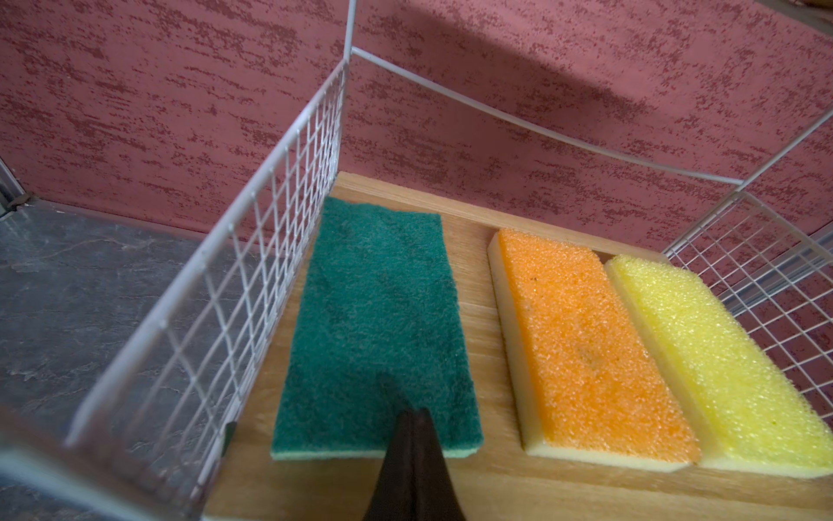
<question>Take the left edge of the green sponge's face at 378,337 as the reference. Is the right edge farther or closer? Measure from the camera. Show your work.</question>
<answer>Normal (right, down, forward): x=0.22, y=-0.68, z=-0.70
Result: farther</answer>
